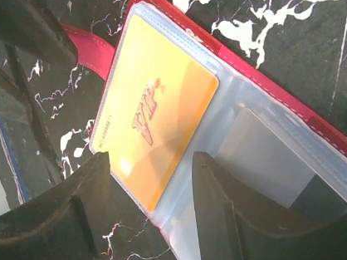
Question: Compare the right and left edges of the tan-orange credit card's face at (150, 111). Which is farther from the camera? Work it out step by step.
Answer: Normal (right, down, forward): [-0.69, 0.19, -0.70]
Result: The left edge.

